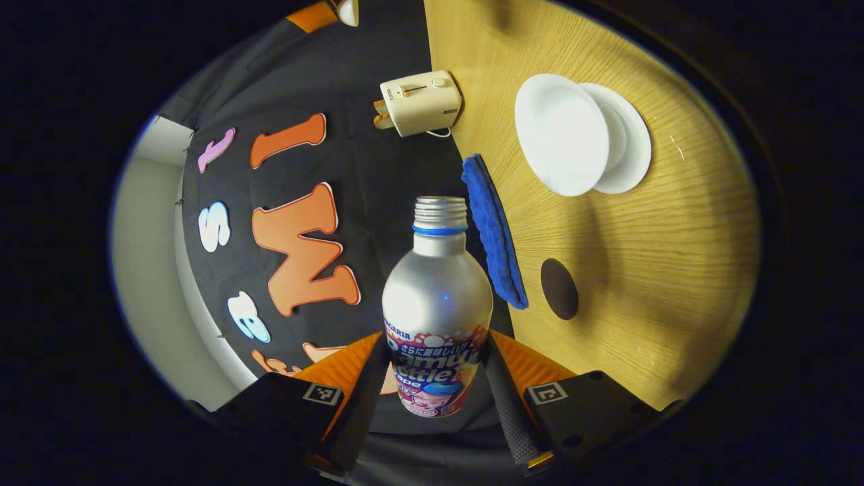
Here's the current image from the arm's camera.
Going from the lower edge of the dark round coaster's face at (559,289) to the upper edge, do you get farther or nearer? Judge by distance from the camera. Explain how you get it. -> Normal (right, down, forward): (-0.96, 0.28, 0.02)
Result: nearer
